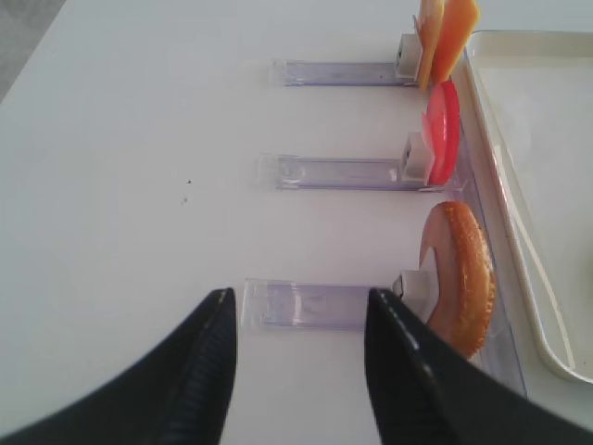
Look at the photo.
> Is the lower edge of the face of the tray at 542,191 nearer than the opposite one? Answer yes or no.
Yes.
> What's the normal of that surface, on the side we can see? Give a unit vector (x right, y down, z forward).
x=-0.03, y=-0.53, z=-0.85
